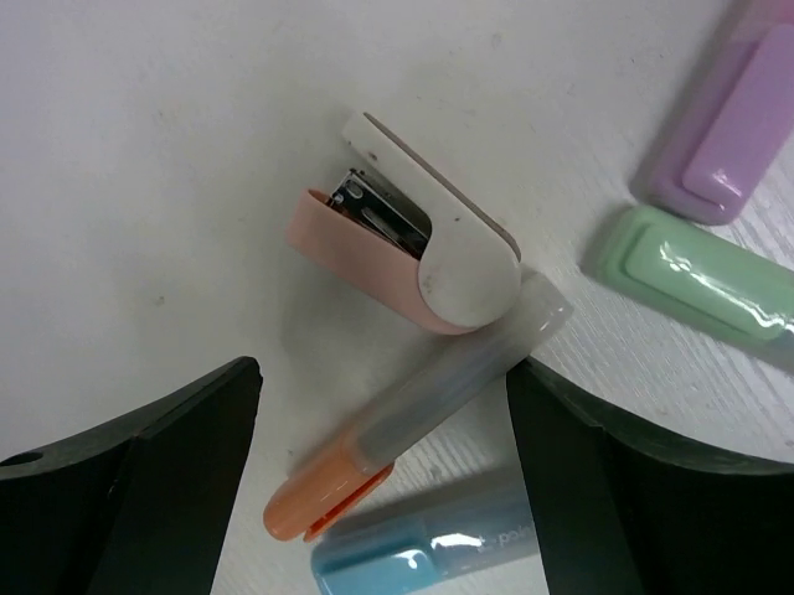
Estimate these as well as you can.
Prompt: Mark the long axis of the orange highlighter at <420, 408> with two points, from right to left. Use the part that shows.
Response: <559, 292> and <270, 533>

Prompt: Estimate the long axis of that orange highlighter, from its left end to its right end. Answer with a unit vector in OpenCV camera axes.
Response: (0.71, -0.66, -0.24)

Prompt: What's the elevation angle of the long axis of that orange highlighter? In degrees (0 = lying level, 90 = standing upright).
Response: 2 degrees

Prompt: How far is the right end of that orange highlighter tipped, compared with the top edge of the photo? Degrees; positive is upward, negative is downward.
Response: 40

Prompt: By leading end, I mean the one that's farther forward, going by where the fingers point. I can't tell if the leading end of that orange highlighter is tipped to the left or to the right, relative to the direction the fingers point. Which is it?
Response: Right

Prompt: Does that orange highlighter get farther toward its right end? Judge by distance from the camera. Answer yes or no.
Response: No

